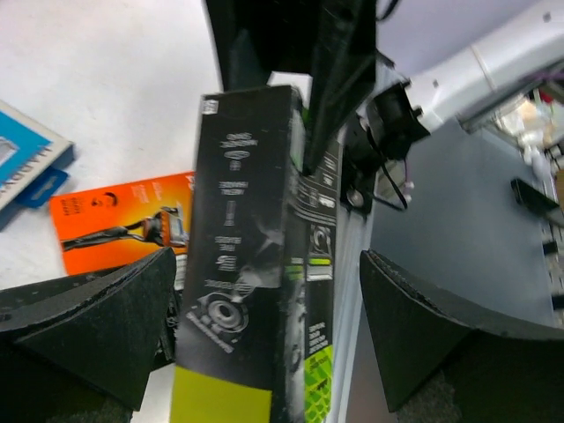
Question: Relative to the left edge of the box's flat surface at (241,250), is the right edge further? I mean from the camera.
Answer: No.

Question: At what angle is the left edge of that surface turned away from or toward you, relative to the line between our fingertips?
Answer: 21° away.

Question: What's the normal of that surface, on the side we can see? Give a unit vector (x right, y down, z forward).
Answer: [-0.37, -0.12, -0.92]

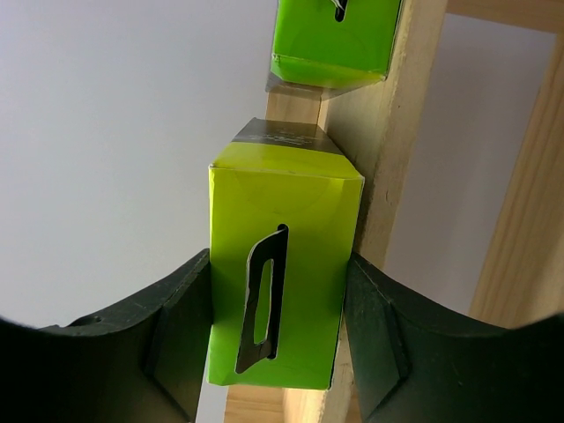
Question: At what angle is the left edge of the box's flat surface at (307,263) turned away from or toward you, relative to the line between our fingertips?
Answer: 1° toward.

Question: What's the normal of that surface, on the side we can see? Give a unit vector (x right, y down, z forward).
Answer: [0.02, 0.30, -0.95]

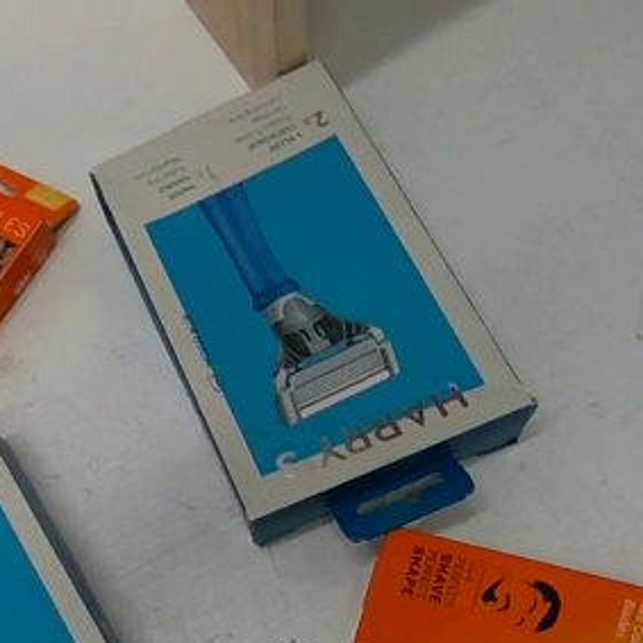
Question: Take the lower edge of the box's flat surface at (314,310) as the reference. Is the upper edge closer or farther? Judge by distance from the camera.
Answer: Farther.

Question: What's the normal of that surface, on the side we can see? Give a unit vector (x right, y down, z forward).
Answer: [-0.02, -0.51, -0.86]

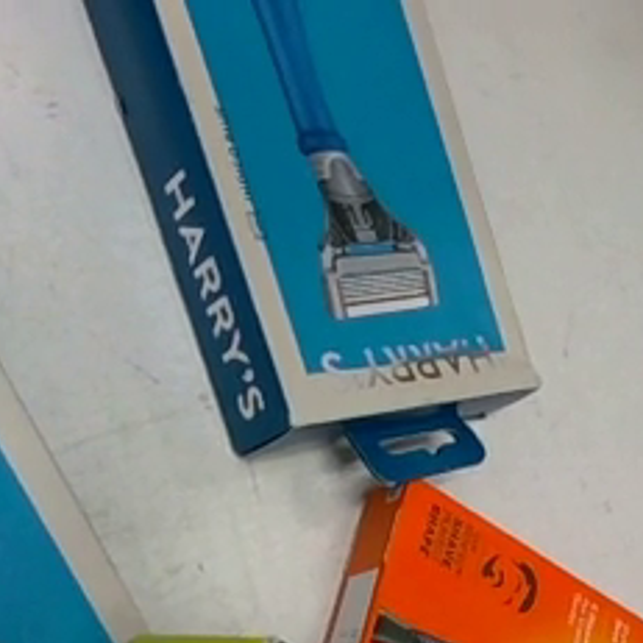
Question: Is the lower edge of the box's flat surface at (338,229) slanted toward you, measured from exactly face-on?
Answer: Yes.

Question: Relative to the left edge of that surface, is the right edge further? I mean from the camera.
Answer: Yes.

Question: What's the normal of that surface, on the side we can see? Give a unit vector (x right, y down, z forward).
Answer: [0.55, -0.37, -0.75]

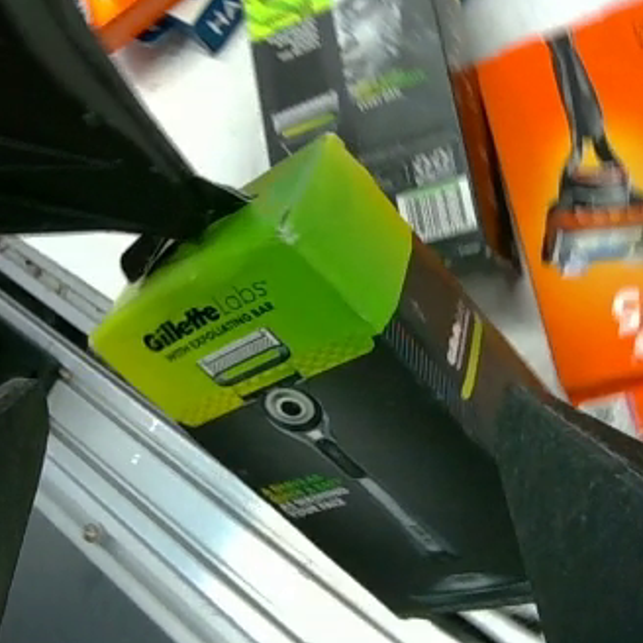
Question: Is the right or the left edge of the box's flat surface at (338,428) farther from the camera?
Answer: Left.

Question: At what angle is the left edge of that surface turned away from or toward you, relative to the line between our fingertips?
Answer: 12° away.

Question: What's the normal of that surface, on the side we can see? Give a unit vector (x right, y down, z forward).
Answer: [-0.16, 0.61, -0.78]

